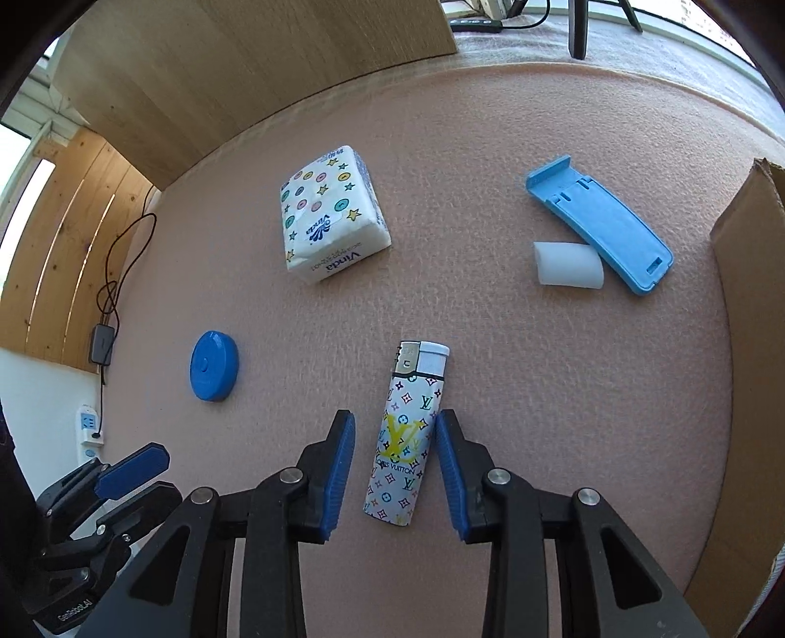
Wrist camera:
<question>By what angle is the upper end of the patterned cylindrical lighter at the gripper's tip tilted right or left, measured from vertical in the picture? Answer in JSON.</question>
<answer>{"direction": "right", "degrees": 12}</answer>
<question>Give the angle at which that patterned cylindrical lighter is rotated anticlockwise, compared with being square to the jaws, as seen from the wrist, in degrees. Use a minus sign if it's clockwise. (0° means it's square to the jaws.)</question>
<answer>-12</answer>
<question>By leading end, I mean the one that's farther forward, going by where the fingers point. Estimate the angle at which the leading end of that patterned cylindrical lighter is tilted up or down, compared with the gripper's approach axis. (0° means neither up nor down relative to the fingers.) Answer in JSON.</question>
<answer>{"direction": "up", "degrees": 68}</answer>
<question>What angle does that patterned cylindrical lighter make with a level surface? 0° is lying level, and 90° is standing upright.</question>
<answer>1 degree.</answer>
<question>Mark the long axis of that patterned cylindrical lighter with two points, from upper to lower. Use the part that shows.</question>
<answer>(426, 341) and (387, 523)</answer>
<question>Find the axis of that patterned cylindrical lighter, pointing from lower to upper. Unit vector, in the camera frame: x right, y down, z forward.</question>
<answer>x=0.20, y=-0.96, z=0.18</answer>
